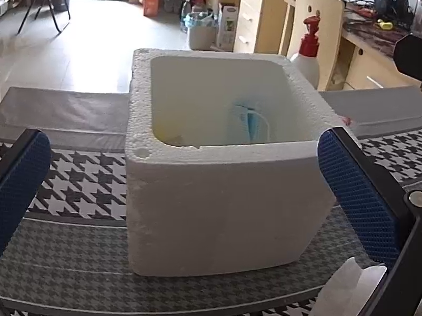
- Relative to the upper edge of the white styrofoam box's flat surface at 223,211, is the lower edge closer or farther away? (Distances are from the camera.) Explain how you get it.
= Normal (right, down, forward): (0.17, 0.67, -0.72)
Result: Farther away
